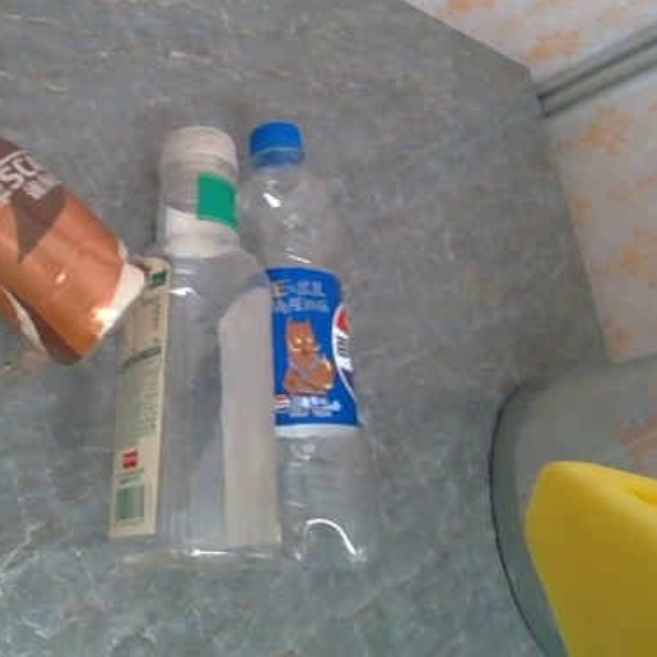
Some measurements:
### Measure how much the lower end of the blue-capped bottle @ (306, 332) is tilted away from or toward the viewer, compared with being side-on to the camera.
14° toward the viewer

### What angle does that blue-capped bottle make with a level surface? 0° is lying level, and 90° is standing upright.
1°

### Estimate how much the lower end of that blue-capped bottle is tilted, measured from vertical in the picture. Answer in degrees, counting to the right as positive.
8

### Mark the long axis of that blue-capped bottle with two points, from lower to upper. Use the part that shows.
(337, 562) and (277, 122)

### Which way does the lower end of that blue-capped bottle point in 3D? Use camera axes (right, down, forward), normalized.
(0.13, 0.97, -0.22)

